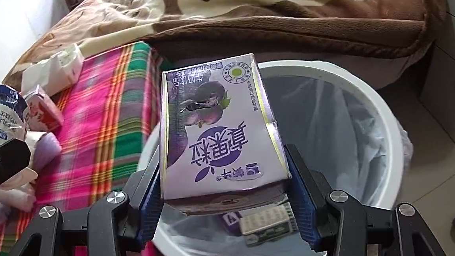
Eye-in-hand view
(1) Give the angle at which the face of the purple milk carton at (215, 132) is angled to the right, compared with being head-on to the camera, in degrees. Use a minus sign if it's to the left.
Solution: -10
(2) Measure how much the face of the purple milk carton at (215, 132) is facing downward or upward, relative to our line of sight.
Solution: 28° up
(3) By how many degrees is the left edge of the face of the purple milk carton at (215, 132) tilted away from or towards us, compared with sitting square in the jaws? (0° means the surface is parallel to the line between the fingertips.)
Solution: 8° away
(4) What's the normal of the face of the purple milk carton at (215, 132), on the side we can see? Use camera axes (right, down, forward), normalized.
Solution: (-0.12, -0.48, -0.87)
